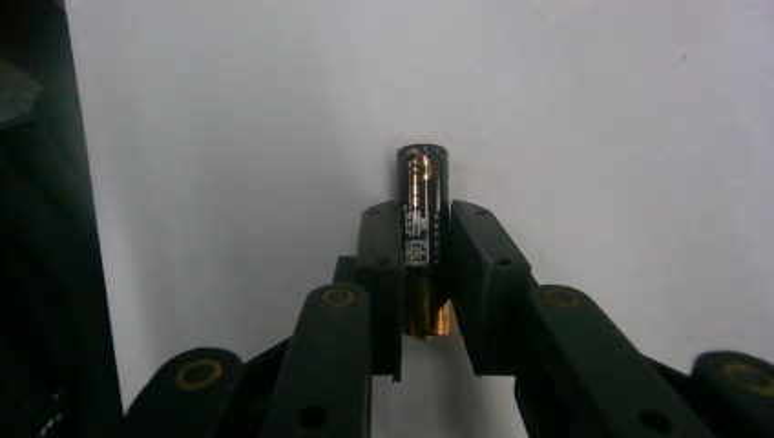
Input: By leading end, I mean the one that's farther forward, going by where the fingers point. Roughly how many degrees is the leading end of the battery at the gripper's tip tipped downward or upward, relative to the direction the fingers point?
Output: upward by 70 degrees
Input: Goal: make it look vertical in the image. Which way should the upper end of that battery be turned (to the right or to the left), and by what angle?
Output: turn it to the right by 2 degrees
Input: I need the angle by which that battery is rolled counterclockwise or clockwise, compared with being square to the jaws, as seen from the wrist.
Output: counterclockwise by 2 degrees
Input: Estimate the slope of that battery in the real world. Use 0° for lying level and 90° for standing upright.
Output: 5 degrees
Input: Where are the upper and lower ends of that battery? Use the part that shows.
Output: <421, 144> and <428, 338>
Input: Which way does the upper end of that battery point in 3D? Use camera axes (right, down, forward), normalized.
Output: (-0.03, -1.00, 0.04)
